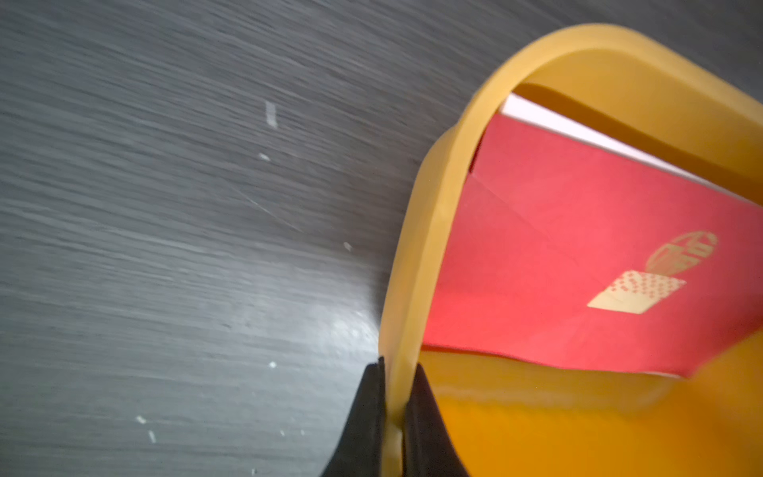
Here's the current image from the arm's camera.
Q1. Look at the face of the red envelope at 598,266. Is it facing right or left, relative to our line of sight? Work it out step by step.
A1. Normal (right, down, forward): x=0.08, y=0.55, z=-0.83
Result: right

